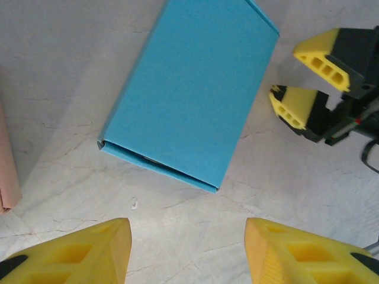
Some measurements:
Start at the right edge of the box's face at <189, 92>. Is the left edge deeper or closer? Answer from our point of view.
closer

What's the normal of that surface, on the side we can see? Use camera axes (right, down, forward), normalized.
x=0.49, y=0.06, z=-0.87

